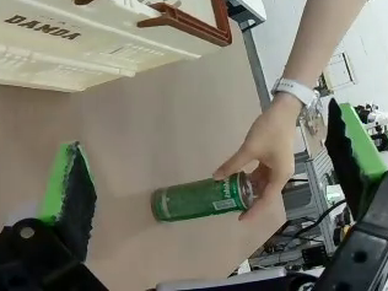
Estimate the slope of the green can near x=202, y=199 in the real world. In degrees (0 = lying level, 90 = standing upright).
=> 81°.
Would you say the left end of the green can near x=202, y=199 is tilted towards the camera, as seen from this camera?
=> Nope.
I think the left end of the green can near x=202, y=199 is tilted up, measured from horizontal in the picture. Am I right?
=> Nope.
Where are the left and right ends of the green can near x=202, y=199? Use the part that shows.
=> x=152, y=208 and x=253, y=189
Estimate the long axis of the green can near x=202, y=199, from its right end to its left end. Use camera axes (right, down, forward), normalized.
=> x=-0.82, y=0.22, z=0.52
